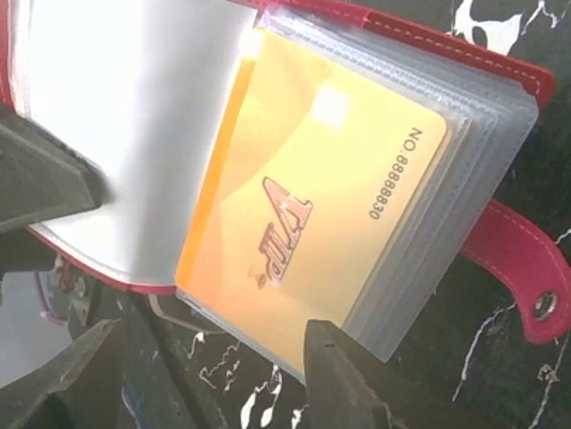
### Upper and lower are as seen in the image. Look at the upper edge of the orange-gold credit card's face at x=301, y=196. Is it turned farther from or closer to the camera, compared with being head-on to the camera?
Closer to the camera

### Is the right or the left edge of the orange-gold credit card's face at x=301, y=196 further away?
The left edge

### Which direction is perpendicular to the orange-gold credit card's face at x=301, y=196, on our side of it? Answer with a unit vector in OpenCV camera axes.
(-0.51, 0.23, -0.83)

